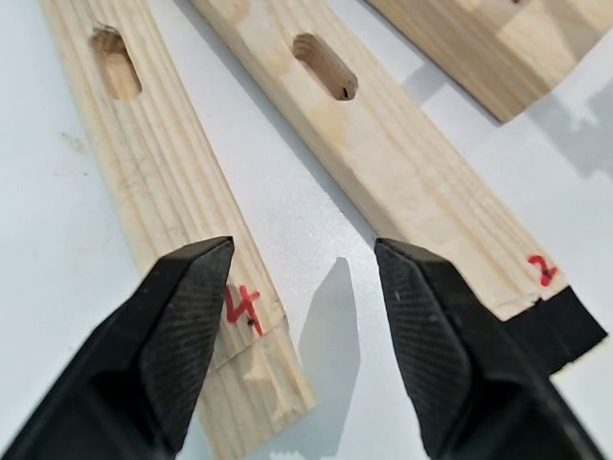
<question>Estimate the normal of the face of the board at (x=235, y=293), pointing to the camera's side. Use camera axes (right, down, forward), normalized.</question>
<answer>x=0.04, y=-0.25, z=-0.97</answer>
